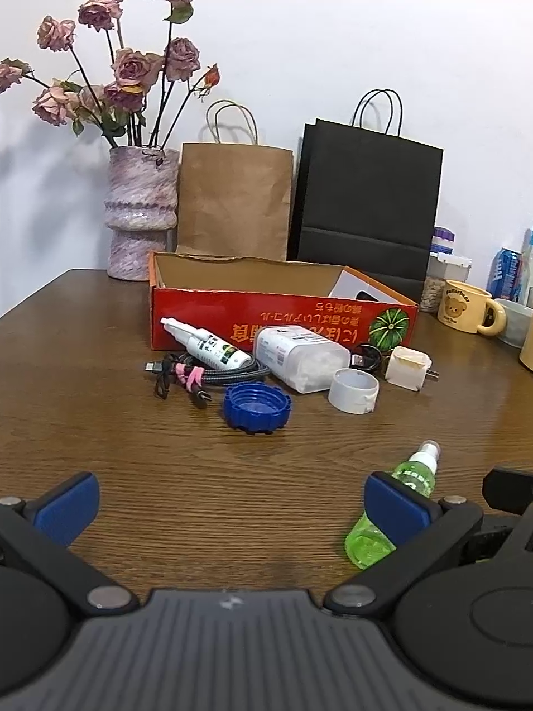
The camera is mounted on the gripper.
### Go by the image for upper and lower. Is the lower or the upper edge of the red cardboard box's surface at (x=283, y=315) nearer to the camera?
upper

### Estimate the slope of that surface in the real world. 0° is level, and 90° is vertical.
88 deg

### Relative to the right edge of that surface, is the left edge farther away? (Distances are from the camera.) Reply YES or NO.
NO

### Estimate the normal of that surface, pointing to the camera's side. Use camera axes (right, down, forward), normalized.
(0.25, 0.44, -0.86)

